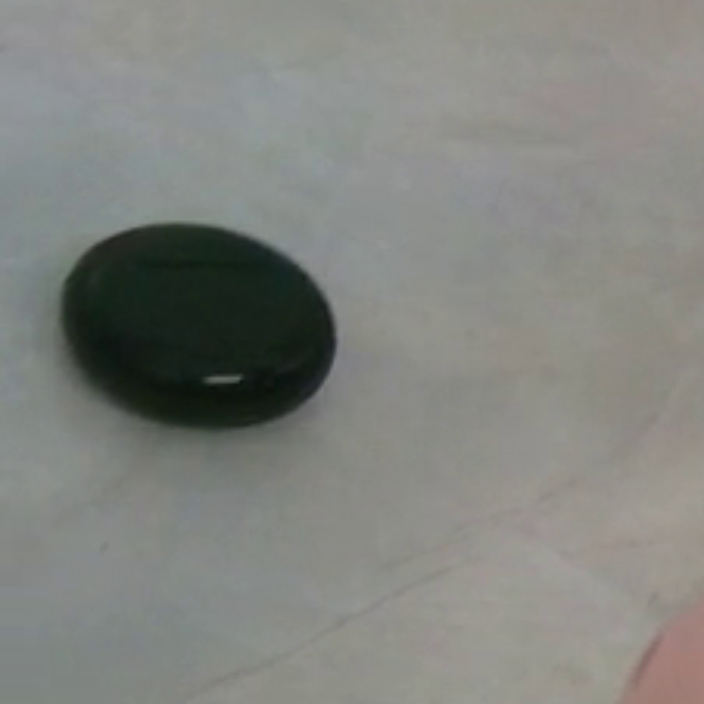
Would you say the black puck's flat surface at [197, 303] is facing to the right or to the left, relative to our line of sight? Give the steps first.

Normal (right, down, forward): x=0.21, y=-0.64, z=-0.74
Result: Right

